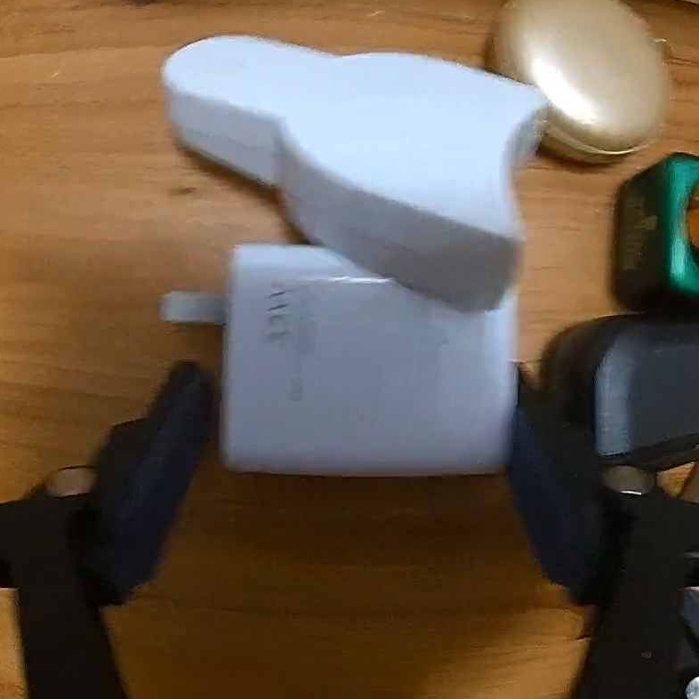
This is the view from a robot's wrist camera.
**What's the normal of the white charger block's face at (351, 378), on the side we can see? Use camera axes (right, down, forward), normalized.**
x=0.06, y=0.04, z=-1.00

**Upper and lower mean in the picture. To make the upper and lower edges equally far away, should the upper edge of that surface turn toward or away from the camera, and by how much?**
turn it 5° away from the camera

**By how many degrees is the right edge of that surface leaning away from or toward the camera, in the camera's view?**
4° away from the camera

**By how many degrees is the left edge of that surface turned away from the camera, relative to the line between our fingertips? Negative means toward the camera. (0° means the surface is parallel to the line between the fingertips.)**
-2

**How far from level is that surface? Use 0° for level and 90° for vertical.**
1°

